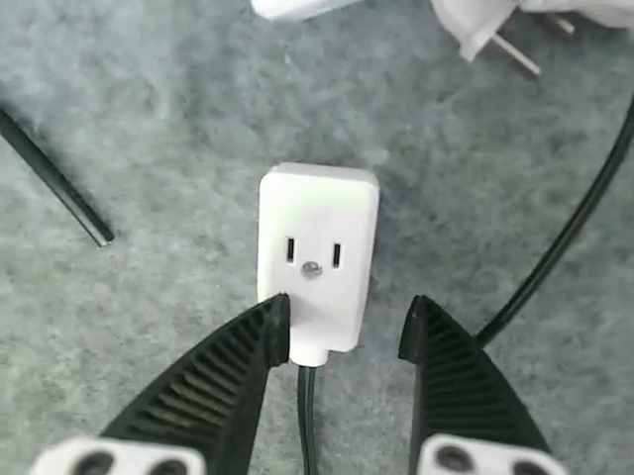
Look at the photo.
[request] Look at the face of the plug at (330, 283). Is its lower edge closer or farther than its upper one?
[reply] Farther.
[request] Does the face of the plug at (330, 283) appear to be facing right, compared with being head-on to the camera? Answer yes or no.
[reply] No.
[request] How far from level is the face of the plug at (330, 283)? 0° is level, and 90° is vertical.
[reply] 10°.
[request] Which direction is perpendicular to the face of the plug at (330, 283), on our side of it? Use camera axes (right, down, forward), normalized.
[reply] [-0.22, 0.25, -0.94]
